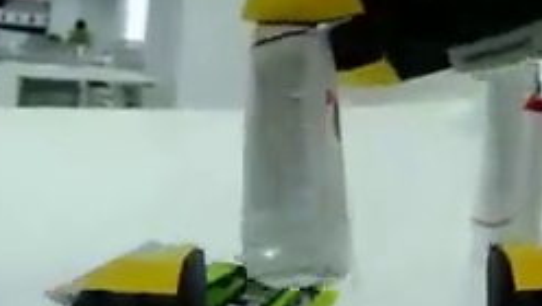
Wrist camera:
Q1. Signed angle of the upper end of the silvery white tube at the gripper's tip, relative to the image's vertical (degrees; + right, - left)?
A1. -3

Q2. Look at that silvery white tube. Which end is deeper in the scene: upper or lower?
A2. Upper.

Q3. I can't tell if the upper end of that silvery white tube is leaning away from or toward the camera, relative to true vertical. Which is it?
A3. Away.

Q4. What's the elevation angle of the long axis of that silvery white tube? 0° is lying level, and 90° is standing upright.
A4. 58°.

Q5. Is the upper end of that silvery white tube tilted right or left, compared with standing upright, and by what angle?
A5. 5° left.

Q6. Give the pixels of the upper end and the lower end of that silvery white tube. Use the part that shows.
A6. (288,29) and (299,283)

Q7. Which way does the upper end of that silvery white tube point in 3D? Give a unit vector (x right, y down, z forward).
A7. [-0.02, -0.94, 0.34]

